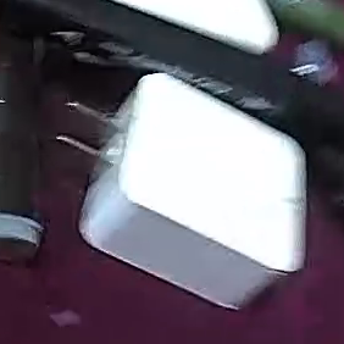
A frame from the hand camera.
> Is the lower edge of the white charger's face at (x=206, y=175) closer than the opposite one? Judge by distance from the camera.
yes
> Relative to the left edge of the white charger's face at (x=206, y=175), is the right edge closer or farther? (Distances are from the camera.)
farther
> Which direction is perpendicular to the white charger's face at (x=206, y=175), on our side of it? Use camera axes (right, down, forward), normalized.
x=0.49, y=-0.51, z=-0.71
